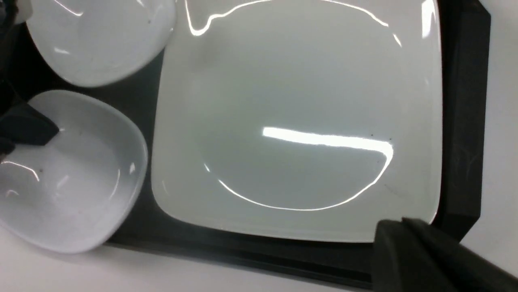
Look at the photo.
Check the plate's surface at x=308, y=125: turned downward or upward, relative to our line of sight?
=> Up.
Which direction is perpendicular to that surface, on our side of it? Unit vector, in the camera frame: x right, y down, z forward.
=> [-0.07, -0.22, -0.97]
